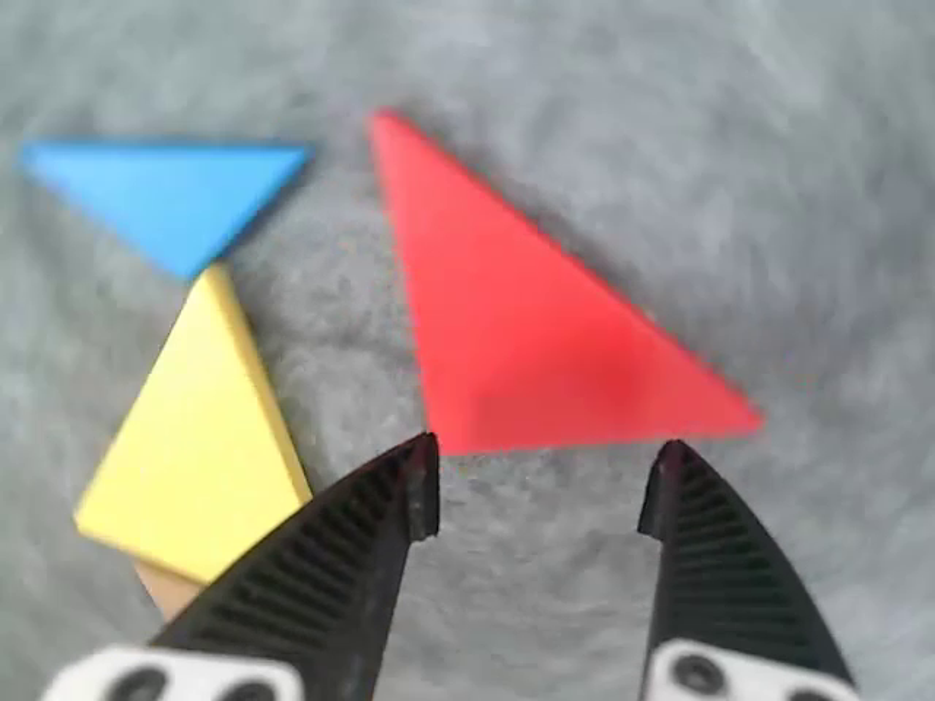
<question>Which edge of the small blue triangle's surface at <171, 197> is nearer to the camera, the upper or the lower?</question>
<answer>Upper</answer>
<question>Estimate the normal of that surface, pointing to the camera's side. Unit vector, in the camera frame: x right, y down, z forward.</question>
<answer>[-0.01, 0.45, -0.89]</answer>
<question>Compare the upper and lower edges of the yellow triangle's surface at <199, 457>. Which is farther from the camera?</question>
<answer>Lower</answer>
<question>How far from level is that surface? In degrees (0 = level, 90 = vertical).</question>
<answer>1°</answer>
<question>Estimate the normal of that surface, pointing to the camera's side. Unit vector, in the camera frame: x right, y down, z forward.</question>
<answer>[0.00, 0.42, -0.91]</answer>
